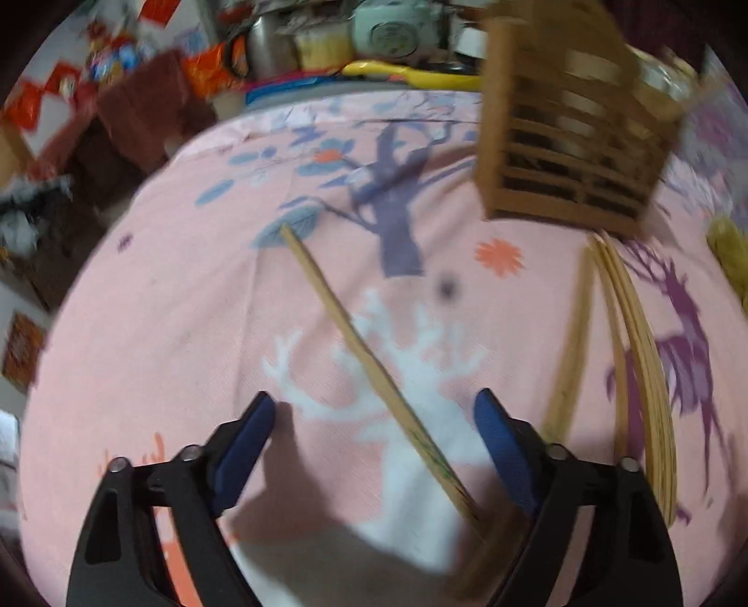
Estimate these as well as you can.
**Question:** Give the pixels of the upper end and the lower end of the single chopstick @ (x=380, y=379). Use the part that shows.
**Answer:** (x=283, y=223) and (x=483, y=529)

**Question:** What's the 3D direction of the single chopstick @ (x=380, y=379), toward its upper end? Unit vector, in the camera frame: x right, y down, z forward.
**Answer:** [-0.51, -0.71, 0.49]

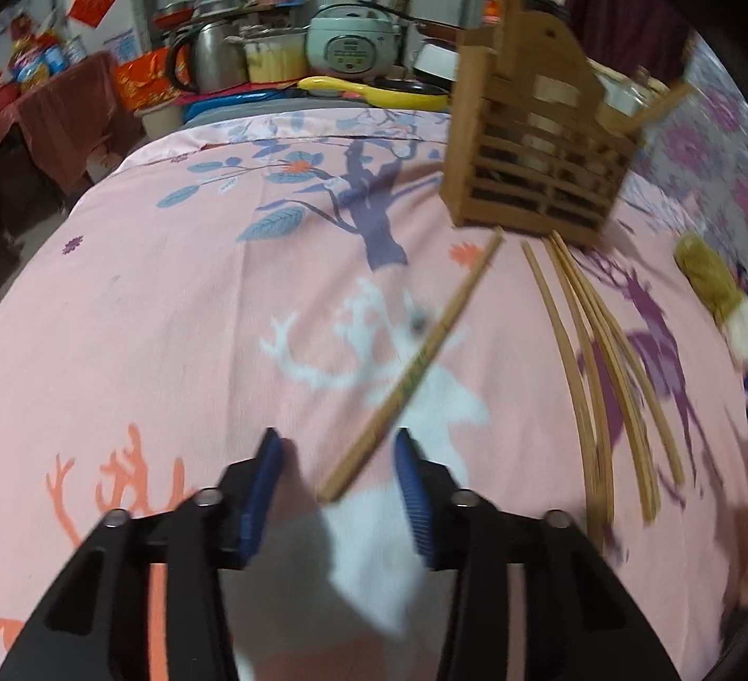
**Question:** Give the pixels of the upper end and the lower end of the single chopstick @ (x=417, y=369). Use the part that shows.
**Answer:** (x=500, y=228) and (x=322, y=504)

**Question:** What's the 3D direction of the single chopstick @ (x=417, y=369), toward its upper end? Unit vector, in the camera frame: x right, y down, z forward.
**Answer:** [0.53, -0.66, 0.54]

